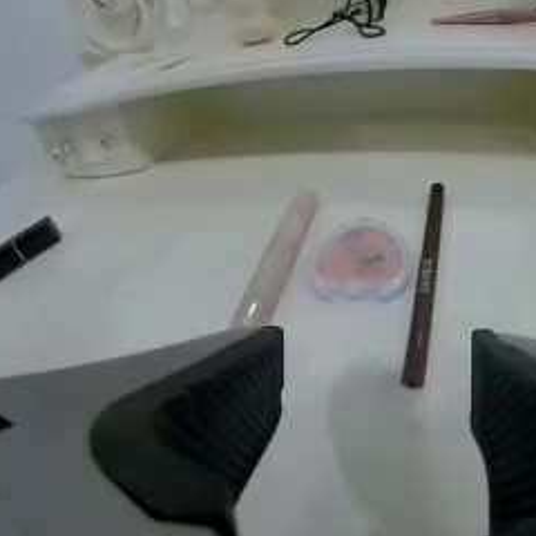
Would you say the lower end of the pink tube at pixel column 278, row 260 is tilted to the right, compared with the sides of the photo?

no

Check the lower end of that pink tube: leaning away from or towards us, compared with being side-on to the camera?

towards us

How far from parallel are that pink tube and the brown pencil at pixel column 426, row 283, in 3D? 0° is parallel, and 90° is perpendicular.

4 degrees

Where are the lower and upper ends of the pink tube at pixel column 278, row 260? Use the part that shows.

column 246, row 333 and column 310, row 191

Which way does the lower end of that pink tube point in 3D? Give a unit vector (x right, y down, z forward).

(-0.36, 0.76, -0.54)

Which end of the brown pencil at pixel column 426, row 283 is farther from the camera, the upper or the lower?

the upper end

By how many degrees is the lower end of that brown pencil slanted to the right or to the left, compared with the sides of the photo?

7 degrees to the left

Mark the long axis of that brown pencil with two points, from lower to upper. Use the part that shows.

column 411, row 388 and column 438, row 183

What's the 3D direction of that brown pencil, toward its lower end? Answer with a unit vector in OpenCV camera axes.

(-0.42, 0.76, -0.50)

